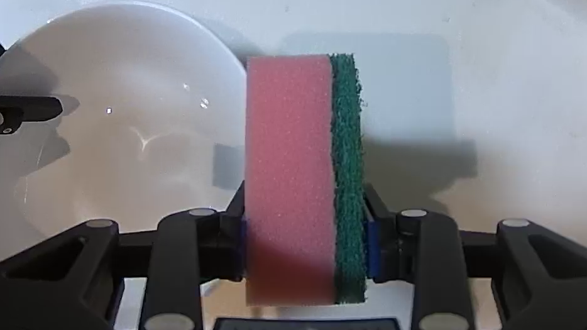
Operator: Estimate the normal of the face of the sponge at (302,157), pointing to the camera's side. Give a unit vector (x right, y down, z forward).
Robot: x=-0.07, y=-0.15, z=-0.99
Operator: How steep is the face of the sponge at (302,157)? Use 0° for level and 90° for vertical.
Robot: 8 deg
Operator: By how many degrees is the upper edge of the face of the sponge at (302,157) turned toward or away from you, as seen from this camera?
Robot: 9 deg away
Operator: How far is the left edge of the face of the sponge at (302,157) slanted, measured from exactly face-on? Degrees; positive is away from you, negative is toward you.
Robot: 3
